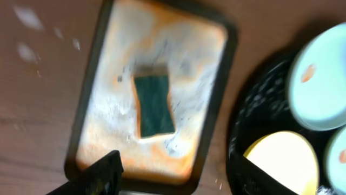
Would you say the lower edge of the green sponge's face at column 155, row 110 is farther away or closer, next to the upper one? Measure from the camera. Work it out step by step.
Normal (right, down, forward): [0.17, 0.15, -0.98]
Result: farther away
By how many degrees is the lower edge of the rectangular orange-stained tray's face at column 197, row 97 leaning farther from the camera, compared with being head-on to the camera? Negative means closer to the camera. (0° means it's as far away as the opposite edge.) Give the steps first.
Normal (right, down, forward): [0.19, 0.11, -0.97]
Result: 7
